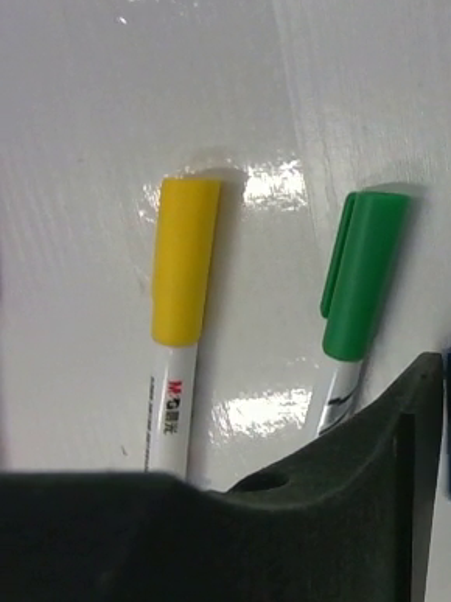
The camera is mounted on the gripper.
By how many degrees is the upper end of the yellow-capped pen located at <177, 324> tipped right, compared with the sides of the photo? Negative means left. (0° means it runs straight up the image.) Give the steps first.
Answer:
Ends: upper <191, 176>; lower <164, 477>
Result: 5
